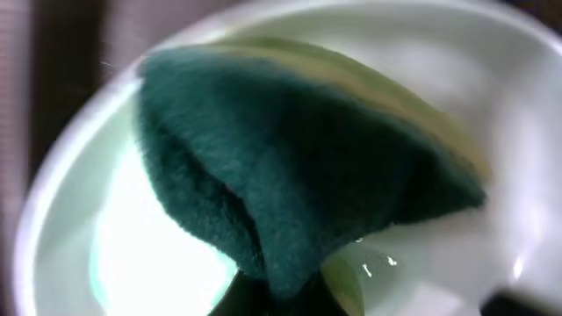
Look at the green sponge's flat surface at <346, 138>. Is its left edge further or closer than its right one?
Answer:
Closer
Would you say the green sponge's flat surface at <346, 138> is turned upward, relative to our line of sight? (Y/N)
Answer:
N
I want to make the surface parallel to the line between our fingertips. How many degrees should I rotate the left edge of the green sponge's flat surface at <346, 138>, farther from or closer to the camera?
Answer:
Turn it 10 degrees farther from the camera
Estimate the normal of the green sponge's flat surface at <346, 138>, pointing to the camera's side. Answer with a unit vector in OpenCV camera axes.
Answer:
x=0.16, y=0.34, z=-0.93
